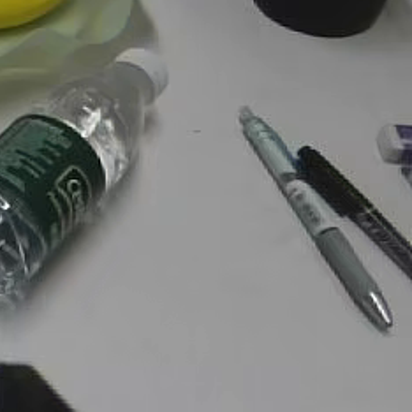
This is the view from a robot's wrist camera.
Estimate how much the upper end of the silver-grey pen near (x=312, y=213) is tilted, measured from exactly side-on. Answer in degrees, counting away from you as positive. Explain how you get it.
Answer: Ends: upper (x=243, y=107); lower (x=387, y=328)
Axis, lower to upper (right, down, forward): [-0.37, -0.74, 0.56]
Result: 32
